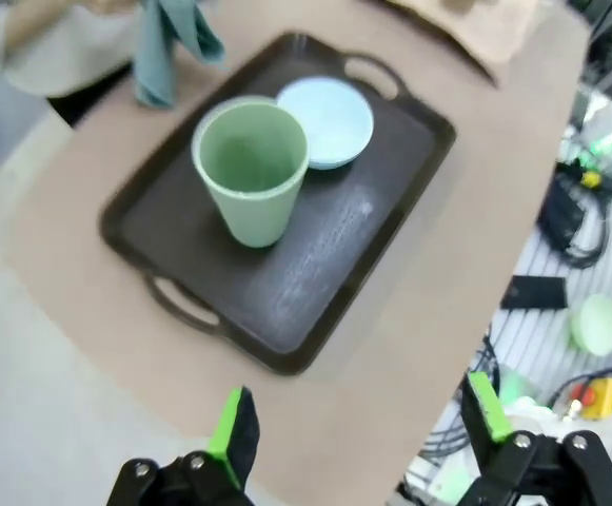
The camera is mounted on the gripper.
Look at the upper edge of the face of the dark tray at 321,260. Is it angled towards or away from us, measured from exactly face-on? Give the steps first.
Normal (right, down, forward): x=0.09, y=-0.28, z=-0.96
Result: Away.

